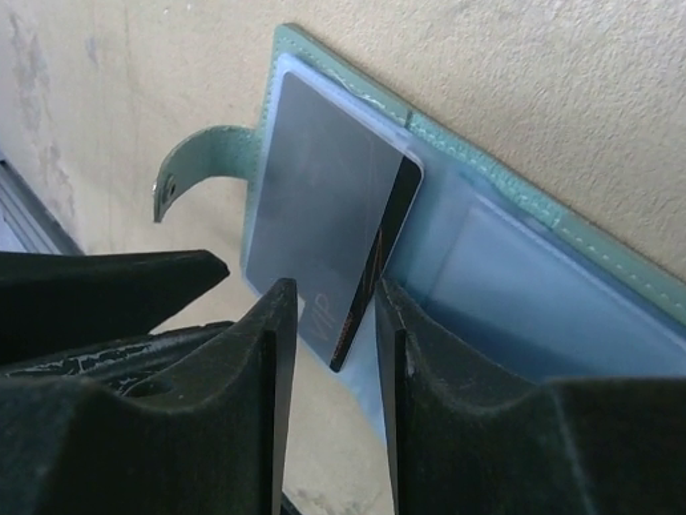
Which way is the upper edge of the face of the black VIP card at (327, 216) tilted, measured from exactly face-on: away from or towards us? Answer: towards us
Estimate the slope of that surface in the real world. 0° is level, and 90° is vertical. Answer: 1 deg
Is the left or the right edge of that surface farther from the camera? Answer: the left edge
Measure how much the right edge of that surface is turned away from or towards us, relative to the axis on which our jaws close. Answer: 46 deg towards us
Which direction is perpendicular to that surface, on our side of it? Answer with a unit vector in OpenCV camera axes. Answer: x=-0.72, y=0.32, z=-0.62
